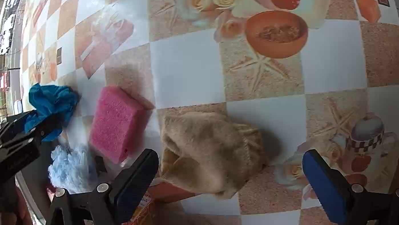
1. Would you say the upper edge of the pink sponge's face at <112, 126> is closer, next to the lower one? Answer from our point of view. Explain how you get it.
Normal (right, down, forward): [-0.22, 0.18, -0.96]
Result: Yes
